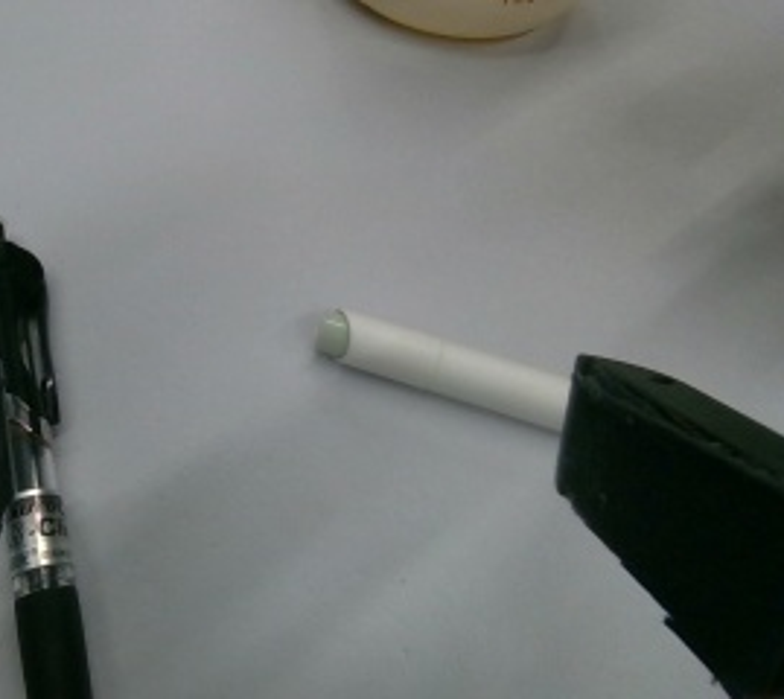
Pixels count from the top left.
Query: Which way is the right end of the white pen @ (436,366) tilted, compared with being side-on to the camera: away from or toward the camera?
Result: away
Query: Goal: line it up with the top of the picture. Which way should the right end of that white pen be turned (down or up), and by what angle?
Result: turn it up by 18 deg
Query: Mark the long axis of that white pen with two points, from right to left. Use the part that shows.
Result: (568,408) and (318,327)
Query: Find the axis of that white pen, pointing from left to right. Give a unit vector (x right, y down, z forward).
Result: x=0.93, y=0.31, z=0.17
